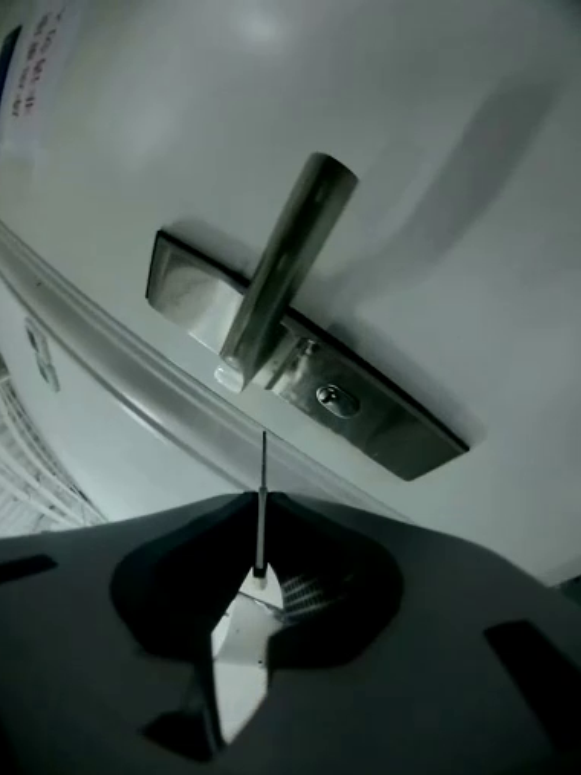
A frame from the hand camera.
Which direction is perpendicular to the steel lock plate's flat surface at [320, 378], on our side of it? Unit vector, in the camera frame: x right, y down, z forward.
x=-0.30, y=0.53, z=-0.79
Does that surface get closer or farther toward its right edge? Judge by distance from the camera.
closer
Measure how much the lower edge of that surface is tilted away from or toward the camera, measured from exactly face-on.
away by 30 degrees
